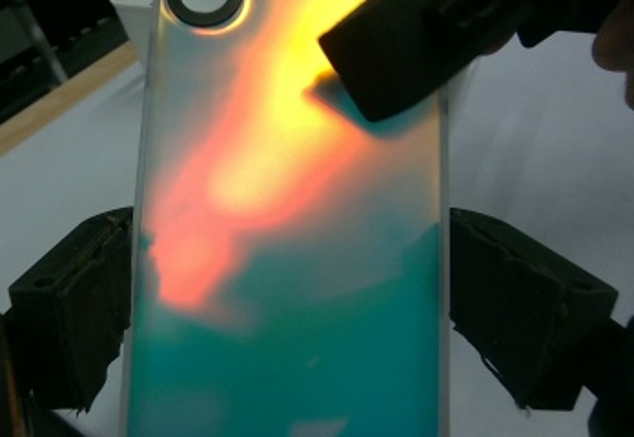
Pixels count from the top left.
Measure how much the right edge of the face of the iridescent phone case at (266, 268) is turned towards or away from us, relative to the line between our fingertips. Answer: Towards by 1°
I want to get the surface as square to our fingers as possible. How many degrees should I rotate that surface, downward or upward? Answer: Turn it down by 23°
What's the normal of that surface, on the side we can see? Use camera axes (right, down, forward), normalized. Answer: (0.15, -0.09, -0.98)
